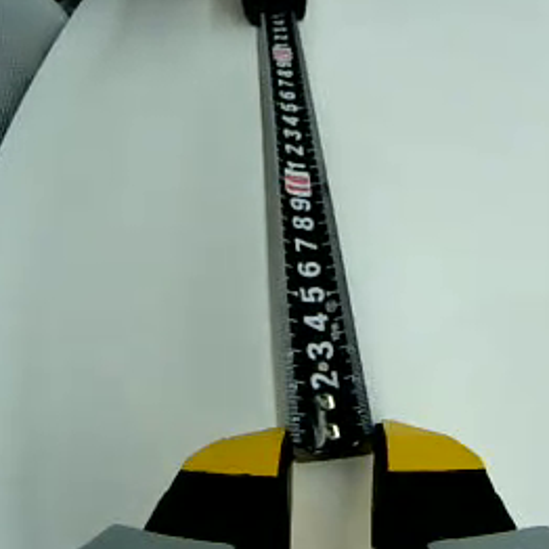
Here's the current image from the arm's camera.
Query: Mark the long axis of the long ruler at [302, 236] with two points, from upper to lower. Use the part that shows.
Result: [277, 12] and [333, 458]
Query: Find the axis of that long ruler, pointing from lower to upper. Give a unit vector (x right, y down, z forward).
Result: (-0.06, -0.84, 0.53)
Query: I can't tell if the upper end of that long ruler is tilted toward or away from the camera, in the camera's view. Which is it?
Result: away from the camera
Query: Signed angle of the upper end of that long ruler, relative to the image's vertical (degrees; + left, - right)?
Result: 7
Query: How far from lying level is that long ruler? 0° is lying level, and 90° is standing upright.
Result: 3°
